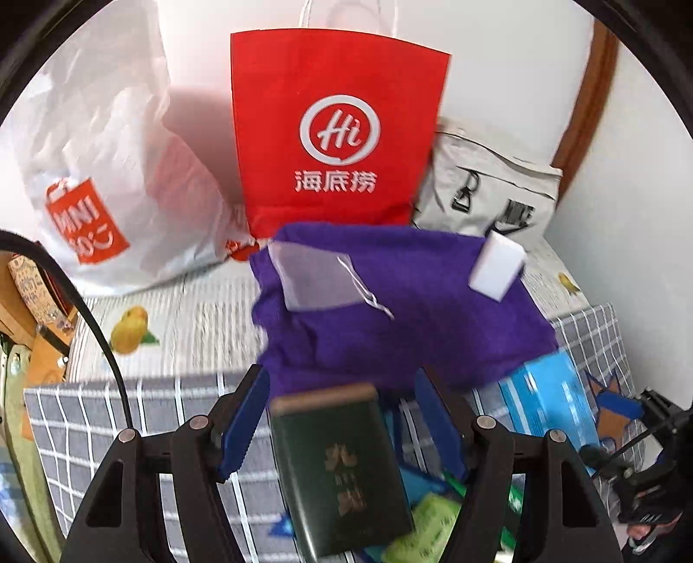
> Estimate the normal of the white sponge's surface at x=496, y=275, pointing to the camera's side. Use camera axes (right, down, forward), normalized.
x=-0.39, y=0.60, z=-0.70
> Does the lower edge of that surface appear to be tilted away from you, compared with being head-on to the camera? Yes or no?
yes
